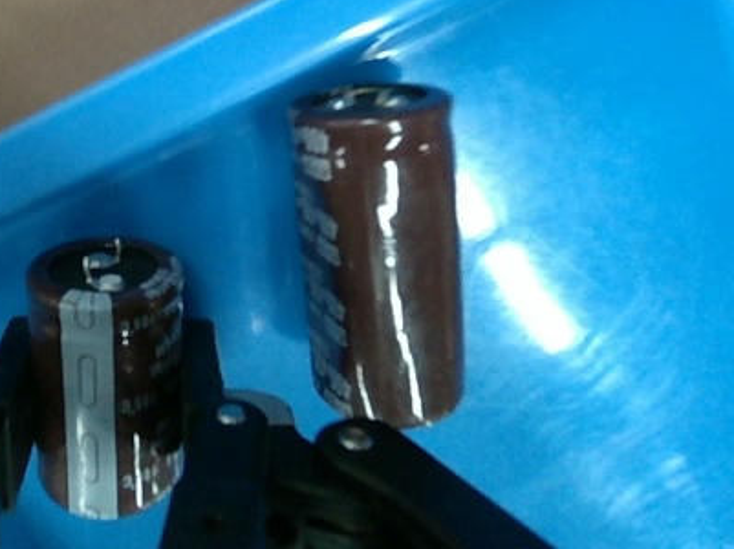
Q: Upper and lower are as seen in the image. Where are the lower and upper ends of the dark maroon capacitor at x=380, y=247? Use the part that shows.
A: x=385, y=424 and x=374, y=84
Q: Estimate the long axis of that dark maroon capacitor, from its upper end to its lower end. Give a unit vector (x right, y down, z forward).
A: [0.01, 0.89, 0.46]
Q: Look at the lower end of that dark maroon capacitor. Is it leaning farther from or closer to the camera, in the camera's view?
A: Farther.
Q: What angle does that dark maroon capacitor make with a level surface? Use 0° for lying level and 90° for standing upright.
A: 2°.
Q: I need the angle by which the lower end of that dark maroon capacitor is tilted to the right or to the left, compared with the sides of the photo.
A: 2° right.
